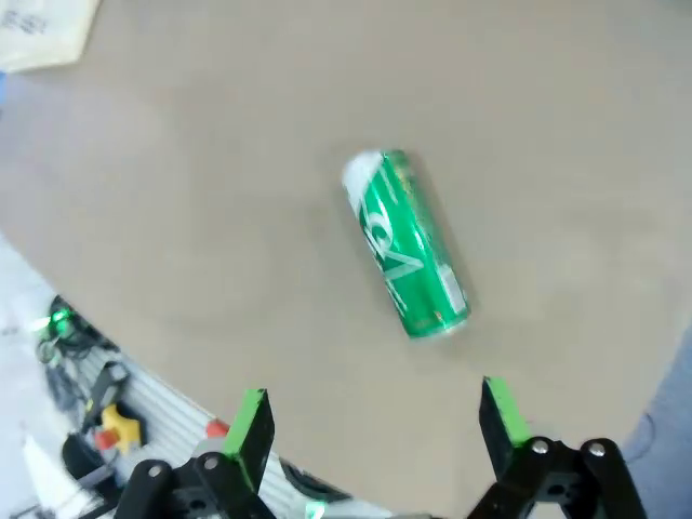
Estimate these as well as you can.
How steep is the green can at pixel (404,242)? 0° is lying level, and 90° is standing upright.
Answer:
0 degrees.
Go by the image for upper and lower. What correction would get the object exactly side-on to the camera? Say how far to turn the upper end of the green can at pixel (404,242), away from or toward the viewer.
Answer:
Turn it 1 degree toward the viewer.
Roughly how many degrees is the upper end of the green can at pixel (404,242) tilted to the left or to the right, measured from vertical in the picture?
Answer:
23 degrees left.
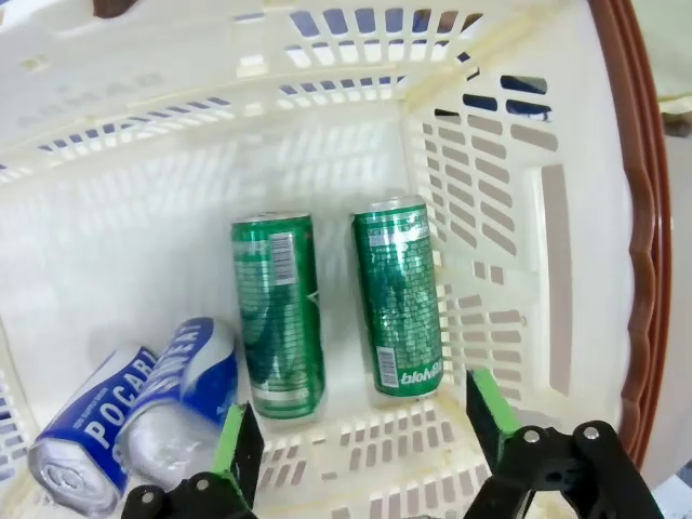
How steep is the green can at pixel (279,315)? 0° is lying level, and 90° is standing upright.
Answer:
1 degree.
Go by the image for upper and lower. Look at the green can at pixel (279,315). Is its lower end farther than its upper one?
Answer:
Yes.
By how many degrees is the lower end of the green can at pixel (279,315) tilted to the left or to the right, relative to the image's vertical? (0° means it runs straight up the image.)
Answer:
7 degrees right.
